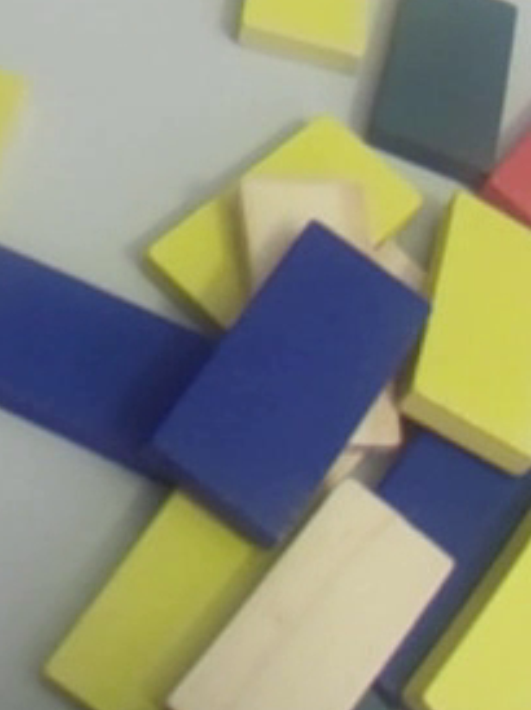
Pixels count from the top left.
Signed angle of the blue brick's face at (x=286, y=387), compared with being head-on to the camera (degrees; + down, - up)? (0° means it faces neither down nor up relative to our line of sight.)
-20
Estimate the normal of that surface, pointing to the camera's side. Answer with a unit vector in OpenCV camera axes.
(0.24, -0.36, -0.90)
